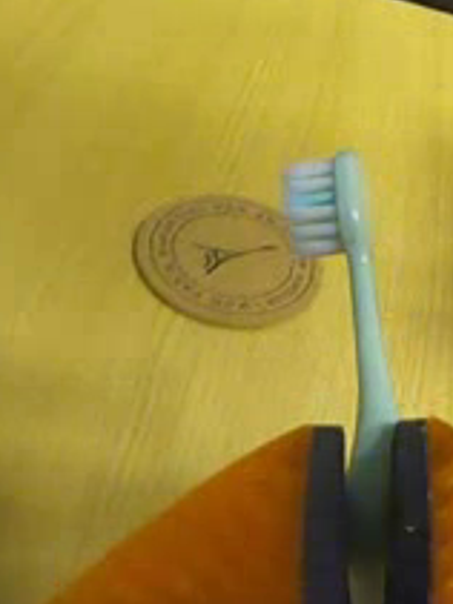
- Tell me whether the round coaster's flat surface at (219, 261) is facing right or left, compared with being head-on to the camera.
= right
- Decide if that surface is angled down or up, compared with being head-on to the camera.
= up
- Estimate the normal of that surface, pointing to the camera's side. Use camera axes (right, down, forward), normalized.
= x=0.17, y=-0.60, z=-0.78
